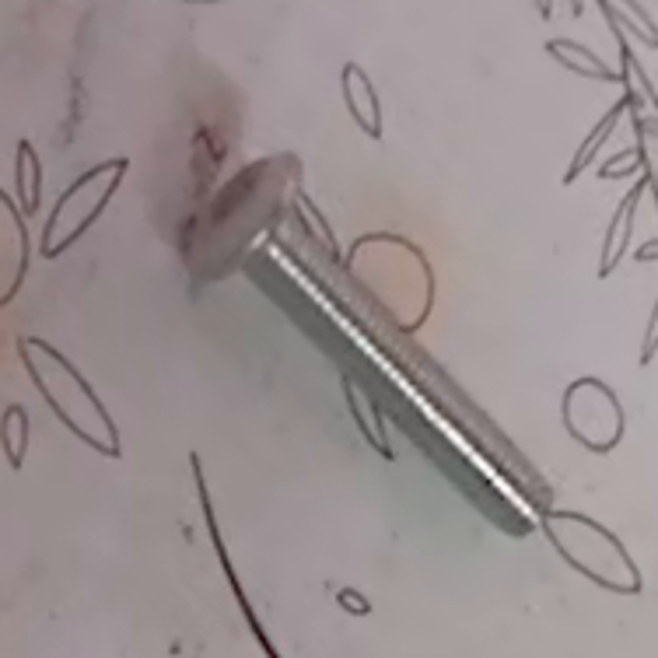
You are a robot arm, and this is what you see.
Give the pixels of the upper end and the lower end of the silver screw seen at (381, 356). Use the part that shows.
(217, 187) and (543, 524)
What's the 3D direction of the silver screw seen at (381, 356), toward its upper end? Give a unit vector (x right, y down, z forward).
x=-0.68, y=-0.65, z=-0.33
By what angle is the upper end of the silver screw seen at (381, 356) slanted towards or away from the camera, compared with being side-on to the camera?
21 degrees towards
